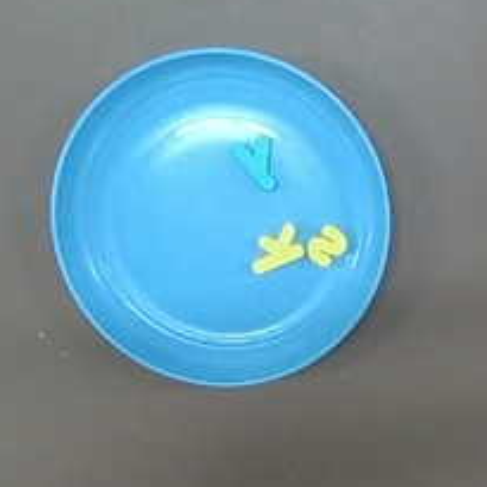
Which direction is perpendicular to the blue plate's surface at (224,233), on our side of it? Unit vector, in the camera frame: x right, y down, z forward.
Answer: [-0.10, 0.12, -0.99]
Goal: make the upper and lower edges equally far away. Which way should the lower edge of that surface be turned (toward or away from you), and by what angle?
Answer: Turn it 7° toward me.
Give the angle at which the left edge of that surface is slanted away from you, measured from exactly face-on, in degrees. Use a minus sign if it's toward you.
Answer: 7
